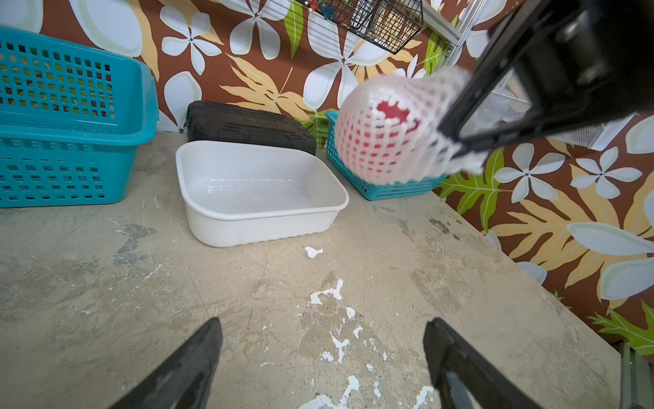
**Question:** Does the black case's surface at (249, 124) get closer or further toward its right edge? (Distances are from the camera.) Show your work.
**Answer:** Normal (right, down, forward): [0.37, -0.75, -0.54]
Result: further

